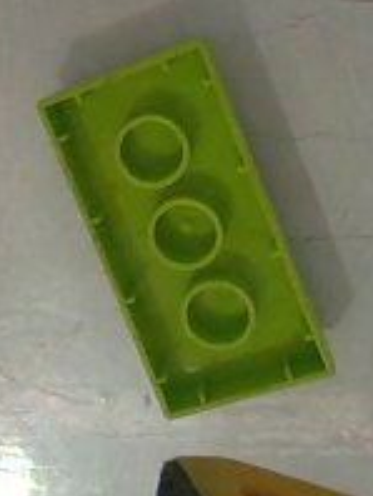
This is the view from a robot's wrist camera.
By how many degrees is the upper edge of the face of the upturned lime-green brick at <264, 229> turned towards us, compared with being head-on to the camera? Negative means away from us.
15
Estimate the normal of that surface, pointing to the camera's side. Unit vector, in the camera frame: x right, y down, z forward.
(-0.07, 0.28, -0.96)
